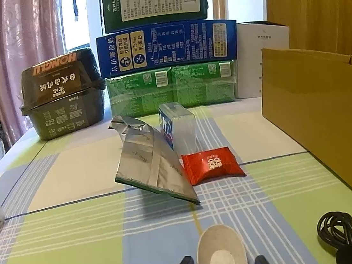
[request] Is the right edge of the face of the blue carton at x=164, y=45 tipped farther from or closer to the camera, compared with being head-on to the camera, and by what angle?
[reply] 3 degrees farther from the camera
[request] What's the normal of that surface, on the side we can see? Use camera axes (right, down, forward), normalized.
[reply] [0.11, 0.35, -0.93]
